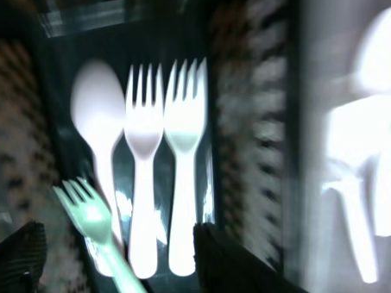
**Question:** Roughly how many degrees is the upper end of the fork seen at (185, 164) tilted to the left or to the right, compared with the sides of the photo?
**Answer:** 2° right.

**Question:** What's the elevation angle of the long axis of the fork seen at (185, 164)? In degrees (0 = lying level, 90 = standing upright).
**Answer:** 1°.

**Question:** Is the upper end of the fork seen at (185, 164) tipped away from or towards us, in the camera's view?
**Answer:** Towards.

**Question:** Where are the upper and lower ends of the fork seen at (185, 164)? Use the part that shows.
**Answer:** (188, 59) and (180, 276)

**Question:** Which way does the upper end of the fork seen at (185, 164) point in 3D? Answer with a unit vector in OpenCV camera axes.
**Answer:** (0.05, -0.95, -0.31)

